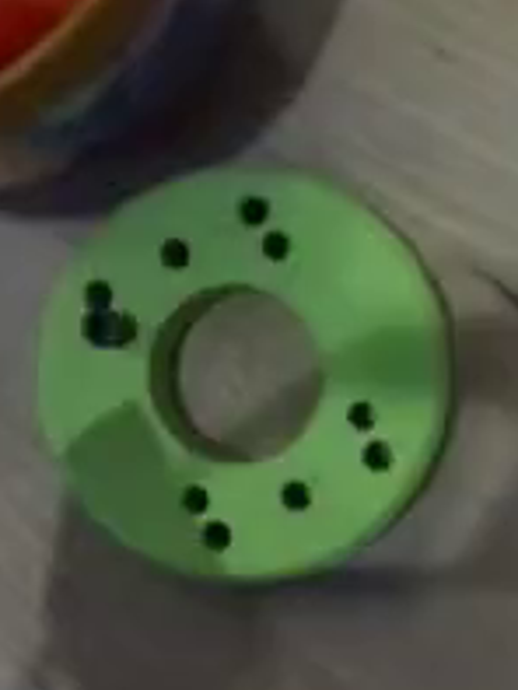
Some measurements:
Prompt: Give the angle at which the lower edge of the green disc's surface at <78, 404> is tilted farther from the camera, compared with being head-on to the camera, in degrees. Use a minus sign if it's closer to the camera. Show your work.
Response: Normal (right, down, forward): x=-0.17, y=-0.04, z=-0.98
Result: 0

